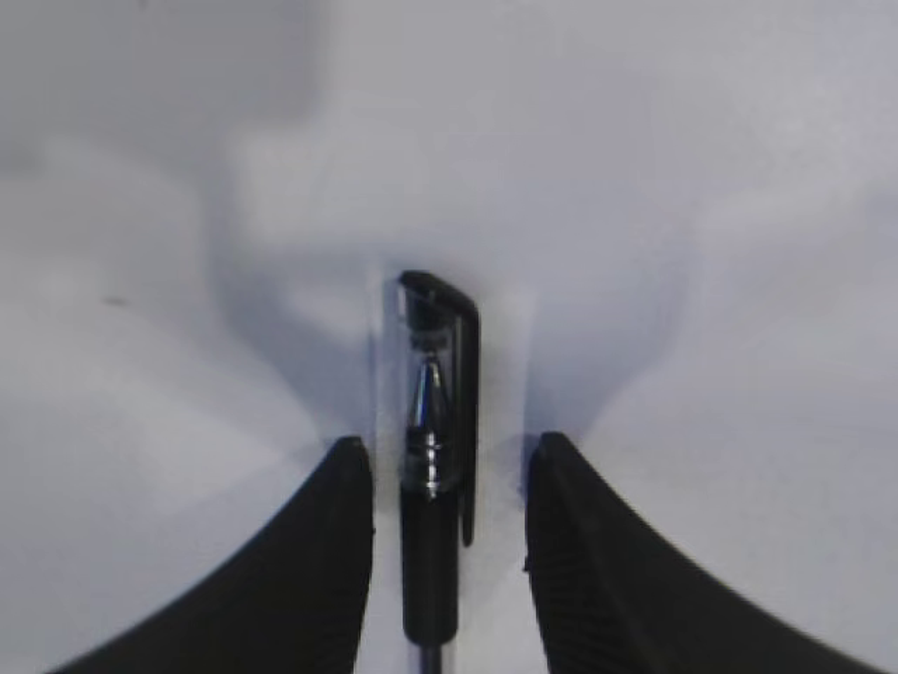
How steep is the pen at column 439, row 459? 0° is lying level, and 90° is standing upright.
4 deg
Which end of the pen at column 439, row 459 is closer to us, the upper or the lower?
the upper end
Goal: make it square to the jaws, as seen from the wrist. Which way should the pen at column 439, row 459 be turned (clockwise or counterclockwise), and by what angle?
turn it 3 deg counterclockwise
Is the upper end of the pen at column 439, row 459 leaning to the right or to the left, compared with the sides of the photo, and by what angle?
3 deg to the right
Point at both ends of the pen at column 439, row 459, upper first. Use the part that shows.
column 451, row 273 and column 427, row 673
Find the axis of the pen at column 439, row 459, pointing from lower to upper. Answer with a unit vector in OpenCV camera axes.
(0.06, -0.96, -0.28)
